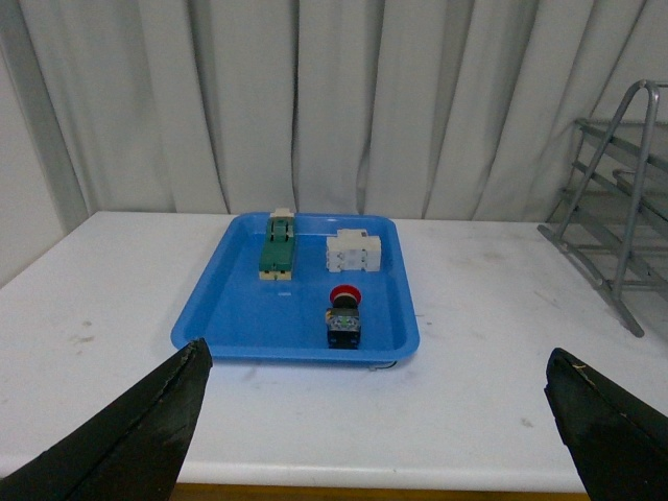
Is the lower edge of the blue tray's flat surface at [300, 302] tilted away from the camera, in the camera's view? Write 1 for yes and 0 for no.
0
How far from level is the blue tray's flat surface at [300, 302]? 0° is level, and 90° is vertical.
0 deg
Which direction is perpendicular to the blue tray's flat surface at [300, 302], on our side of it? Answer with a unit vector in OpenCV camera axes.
[0.01, -0.86, -0.51]
